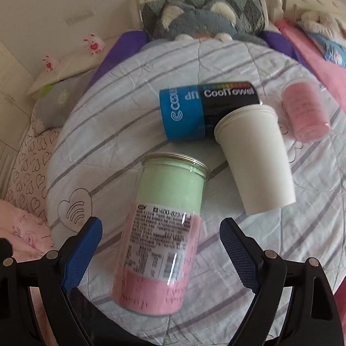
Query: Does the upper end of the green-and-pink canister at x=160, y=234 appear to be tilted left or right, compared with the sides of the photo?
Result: right
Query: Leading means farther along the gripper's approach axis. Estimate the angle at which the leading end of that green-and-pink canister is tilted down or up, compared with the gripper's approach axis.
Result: up by 55 degrees
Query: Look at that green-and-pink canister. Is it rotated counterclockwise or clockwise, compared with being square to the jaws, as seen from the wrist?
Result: clockwise
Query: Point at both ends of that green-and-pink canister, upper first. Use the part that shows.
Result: x=176, y=153 and x=142, y=314
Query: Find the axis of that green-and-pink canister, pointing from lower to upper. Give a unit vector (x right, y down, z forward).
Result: [0.17, -0.92, 0.36]
